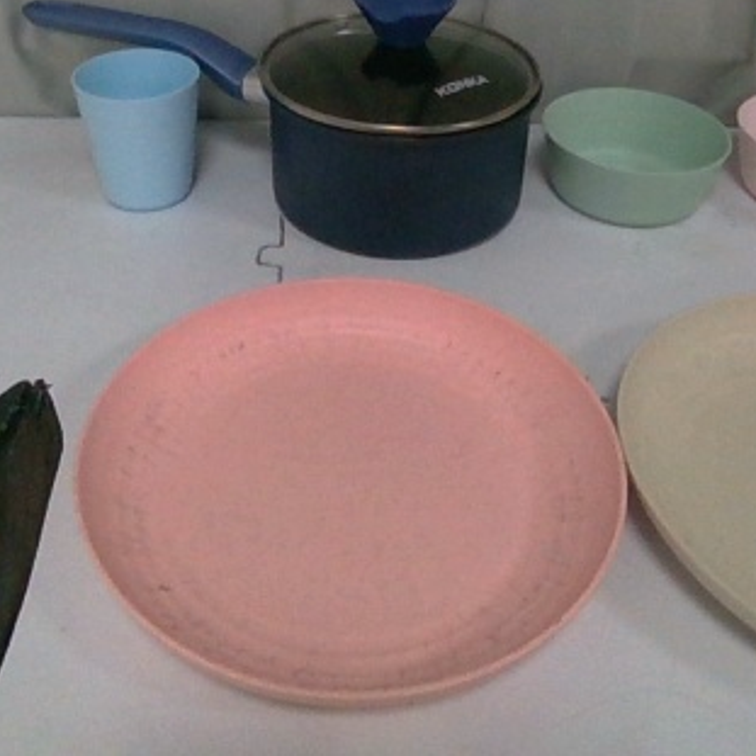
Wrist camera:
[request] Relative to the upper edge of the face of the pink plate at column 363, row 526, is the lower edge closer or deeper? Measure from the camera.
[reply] closer
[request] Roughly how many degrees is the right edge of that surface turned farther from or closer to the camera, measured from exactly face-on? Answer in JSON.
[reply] {"direction": "farther", "degrees": 2}
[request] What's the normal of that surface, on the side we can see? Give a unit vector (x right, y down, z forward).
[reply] [0.03, -0.76, -0.65]
